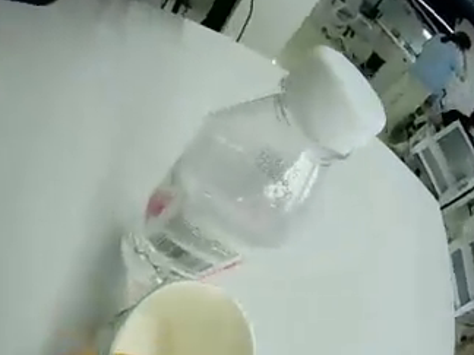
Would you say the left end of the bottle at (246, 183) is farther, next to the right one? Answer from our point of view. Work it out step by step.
Ends: left (118, 284); right (362, 74)
Axis, right to left (right, down, forward): [-0.63, 0.55, 0.54]
Result: Yes
